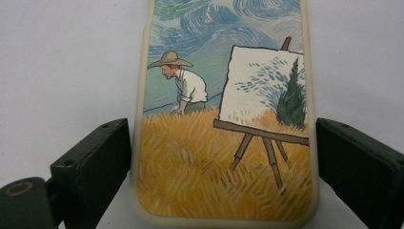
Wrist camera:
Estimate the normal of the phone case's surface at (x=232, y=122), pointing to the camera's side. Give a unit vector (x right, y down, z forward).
(-0.02, -0.19, -0.98)

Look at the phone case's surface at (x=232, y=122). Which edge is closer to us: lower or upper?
Lower

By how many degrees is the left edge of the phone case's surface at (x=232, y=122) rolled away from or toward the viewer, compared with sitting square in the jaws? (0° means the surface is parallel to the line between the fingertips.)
Away by 2°

